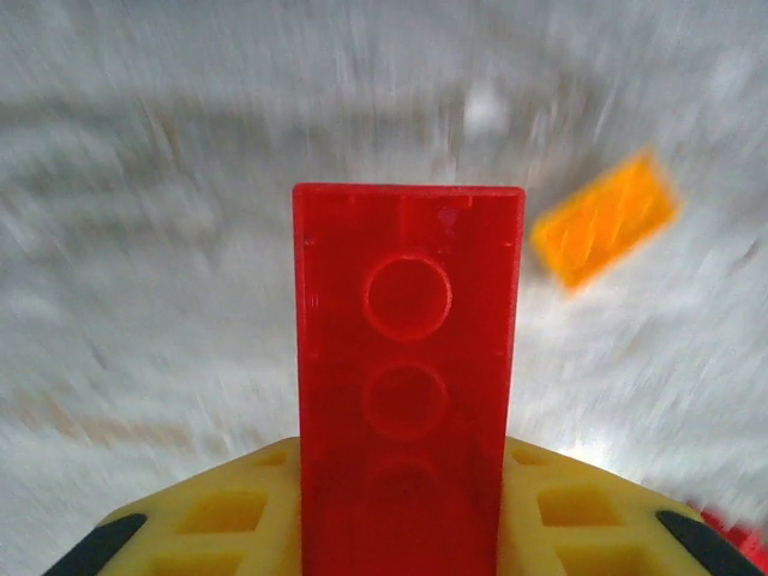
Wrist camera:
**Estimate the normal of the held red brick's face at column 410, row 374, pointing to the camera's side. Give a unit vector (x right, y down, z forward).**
x=0.05, y=0.11, z=-0.99

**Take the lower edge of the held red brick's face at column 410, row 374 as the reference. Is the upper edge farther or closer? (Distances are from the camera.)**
closer

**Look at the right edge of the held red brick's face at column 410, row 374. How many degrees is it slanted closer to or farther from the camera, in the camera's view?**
6° farther

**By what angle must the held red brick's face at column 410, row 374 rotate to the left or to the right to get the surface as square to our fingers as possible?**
turn it 5° left

